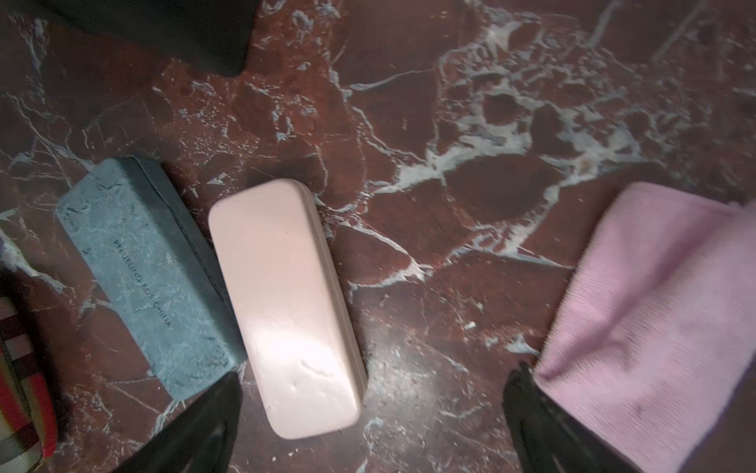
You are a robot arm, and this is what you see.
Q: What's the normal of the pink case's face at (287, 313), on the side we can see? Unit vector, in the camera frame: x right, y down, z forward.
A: [-0.08, 0.09, -0.99]
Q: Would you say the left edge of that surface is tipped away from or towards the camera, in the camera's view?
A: Away from the camera
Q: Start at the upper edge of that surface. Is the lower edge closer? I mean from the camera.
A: Nope
